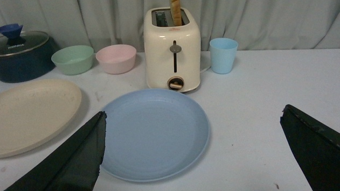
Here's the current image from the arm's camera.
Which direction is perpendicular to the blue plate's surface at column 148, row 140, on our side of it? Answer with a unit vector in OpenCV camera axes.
(-0.02, -0.78, -0.62)

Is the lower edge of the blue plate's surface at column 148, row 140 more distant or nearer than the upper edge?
Nearer.

